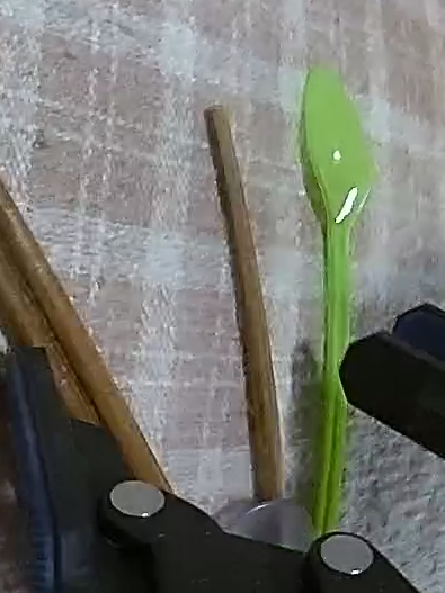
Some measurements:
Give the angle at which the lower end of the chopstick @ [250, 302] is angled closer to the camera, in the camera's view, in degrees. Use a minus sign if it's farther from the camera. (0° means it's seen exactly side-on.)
-9
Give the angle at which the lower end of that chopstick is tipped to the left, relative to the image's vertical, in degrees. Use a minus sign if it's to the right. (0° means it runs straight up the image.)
-8
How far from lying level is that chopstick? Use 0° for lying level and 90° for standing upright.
2°
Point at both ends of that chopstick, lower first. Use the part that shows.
[270, 500] and [213, 105]
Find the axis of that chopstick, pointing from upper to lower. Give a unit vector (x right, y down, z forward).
x=0.17, y=0.98, z=0.13
